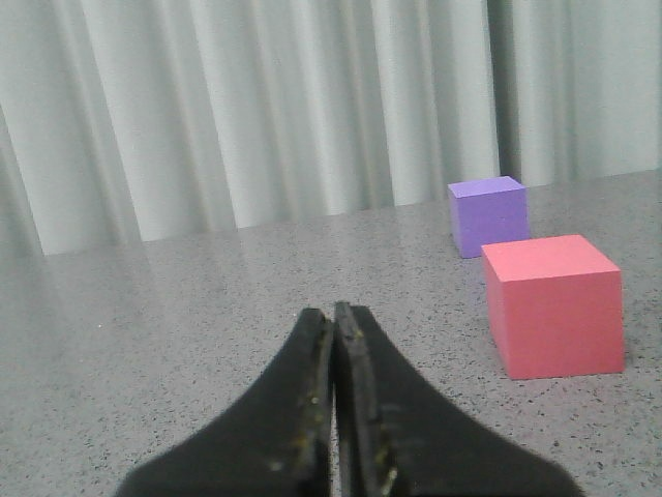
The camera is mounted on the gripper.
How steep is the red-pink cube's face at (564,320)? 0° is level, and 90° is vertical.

90°

